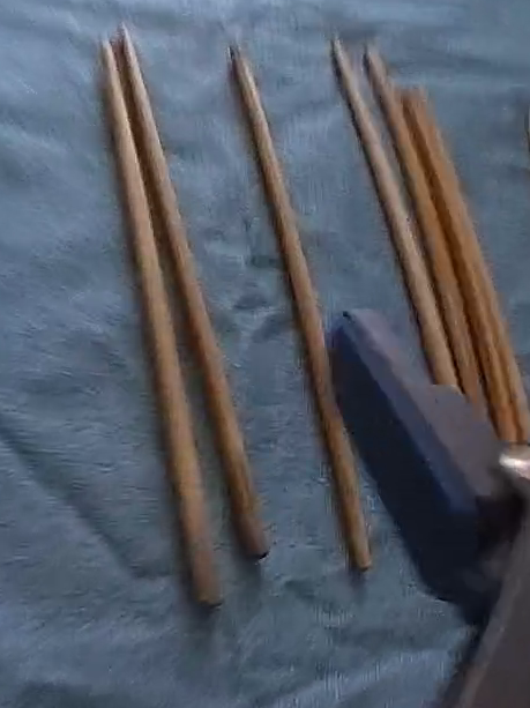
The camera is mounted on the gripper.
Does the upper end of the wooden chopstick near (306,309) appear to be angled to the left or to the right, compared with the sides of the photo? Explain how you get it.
Ends: upper (235,47); lower (358,572)
Result: To the left
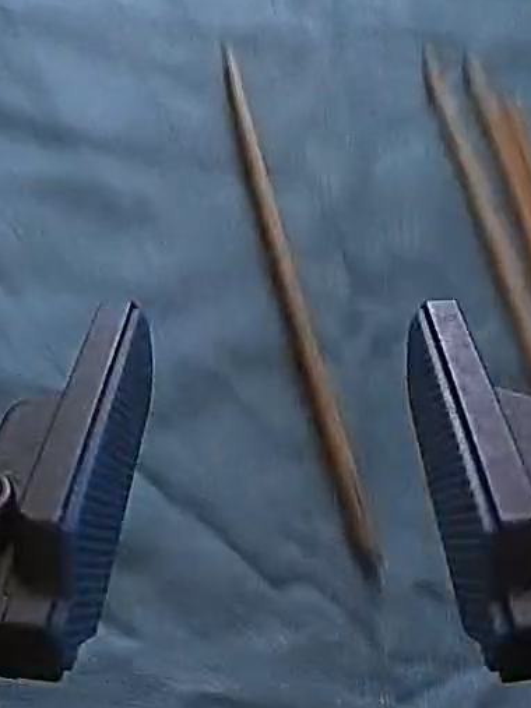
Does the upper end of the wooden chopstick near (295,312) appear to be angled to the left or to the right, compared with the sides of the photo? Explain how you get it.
Ends: upper (222,48); lower (372,572)
Result: To the left
